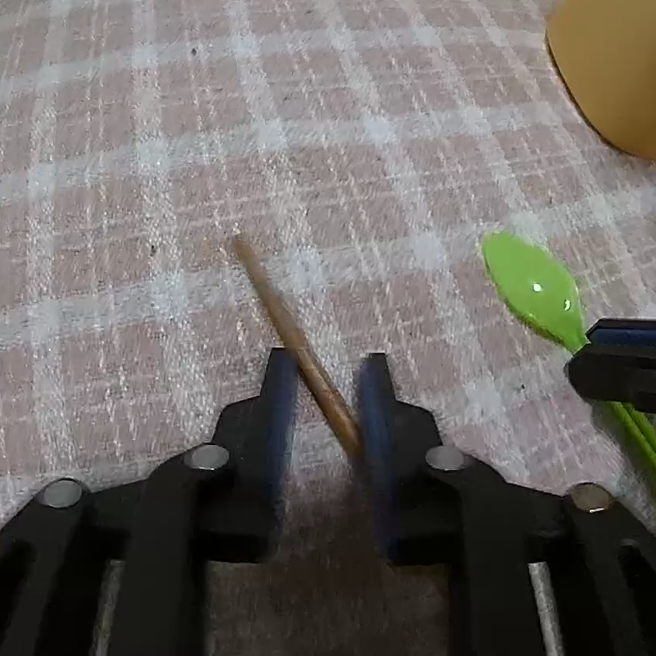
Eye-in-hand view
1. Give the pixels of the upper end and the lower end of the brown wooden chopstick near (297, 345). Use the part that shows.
(236, 236) and (362, 452)
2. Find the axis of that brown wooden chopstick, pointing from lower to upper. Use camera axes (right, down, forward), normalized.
[-0.51, -0.84, 0.19]
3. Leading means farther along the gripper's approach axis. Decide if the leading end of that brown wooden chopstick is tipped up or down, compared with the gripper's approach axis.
up
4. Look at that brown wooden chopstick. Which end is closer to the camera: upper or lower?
lower
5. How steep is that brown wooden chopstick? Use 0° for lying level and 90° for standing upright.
2°
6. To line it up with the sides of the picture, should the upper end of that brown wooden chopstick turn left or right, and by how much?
turn it 30° right
